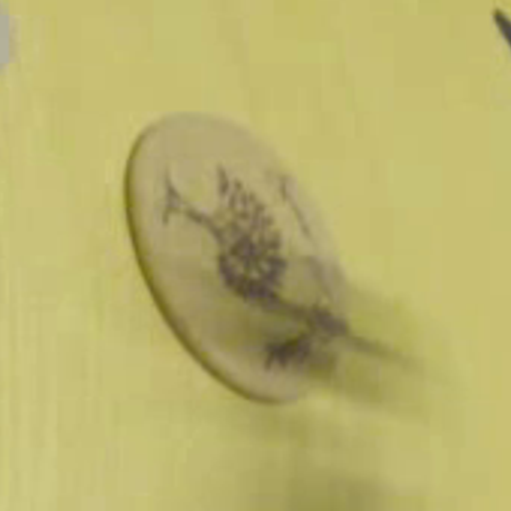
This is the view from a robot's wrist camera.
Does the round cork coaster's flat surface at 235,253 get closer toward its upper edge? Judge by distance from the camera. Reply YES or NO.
NO
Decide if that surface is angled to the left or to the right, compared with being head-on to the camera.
Right
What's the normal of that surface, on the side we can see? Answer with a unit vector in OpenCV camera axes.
x=0.72, y=-0.36, z=-0.59
